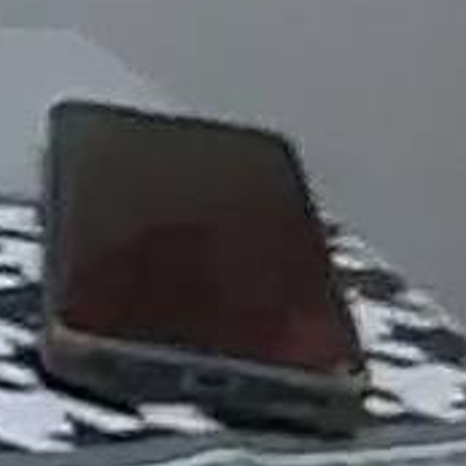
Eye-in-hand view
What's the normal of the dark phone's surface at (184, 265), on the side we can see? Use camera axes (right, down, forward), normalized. [0.18, -0.91, -0.37]
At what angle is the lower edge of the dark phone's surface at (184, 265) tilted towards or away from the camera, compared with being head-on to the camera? 67 degrees towards the camera
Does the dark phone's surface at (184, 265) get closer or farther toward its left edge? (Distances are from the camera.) closer
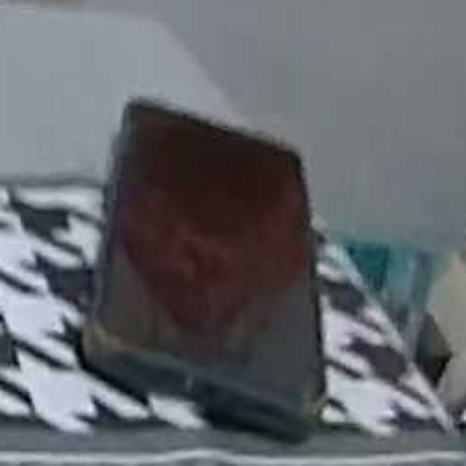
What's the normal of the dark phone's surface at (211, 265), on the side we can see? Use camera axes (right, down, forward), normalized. [0.32, -0.81, -0.49]
